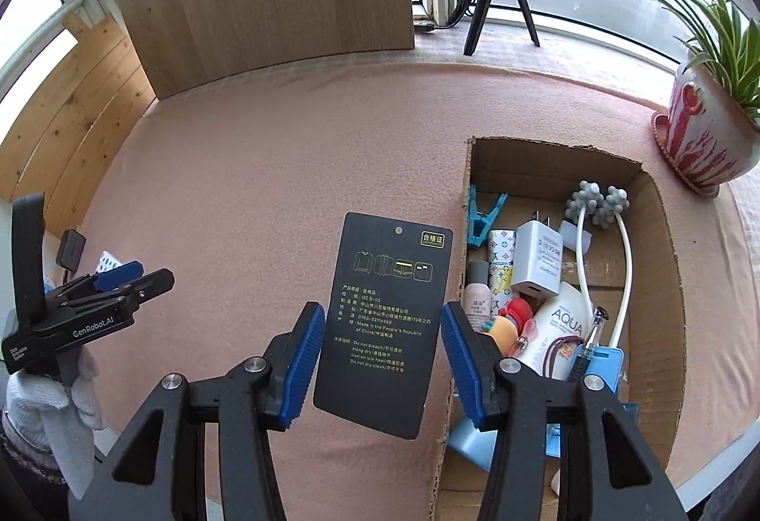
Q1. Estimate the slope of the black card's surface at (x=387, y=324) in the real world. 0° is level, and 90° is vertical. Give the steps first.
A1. Normal (right, down, forward): [-0.09, -0.18, -0.98]
Up: [-0.13, -0.35, -0.93]
Result: 11 deg

